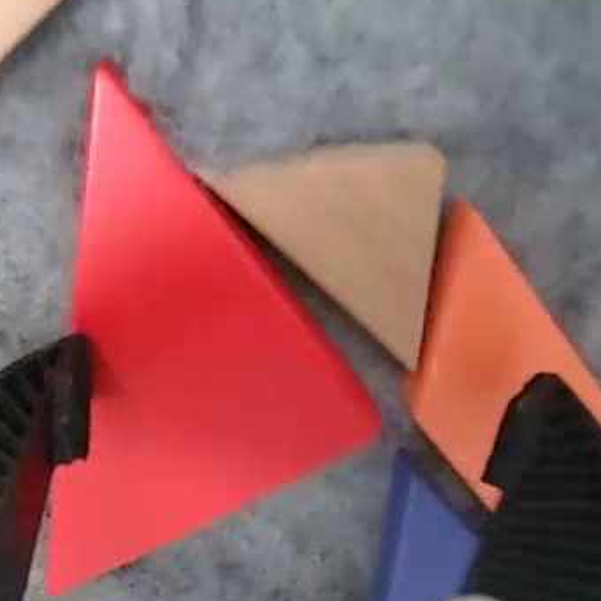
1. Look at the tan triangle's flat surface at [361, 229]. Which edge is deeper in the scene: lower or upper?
the lower edge
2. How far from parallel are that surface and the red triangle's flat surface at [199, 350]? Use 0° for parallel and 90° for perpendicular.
3 deg
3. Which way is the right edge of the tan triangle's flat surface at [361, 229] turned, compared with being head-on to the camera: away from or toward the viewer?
away from the viewer
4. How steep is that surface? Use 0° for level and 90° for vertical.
5 deg
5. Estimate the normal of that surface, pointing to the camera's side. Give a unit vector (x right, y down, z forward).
(0.10, 0.46, -0.88)
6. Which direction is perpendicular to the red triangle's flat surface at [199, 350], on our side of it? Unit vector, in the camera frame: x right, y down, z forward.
(0.07, 0.43, -0.90)
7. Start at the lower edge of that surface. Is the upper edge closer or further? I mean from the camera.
closer
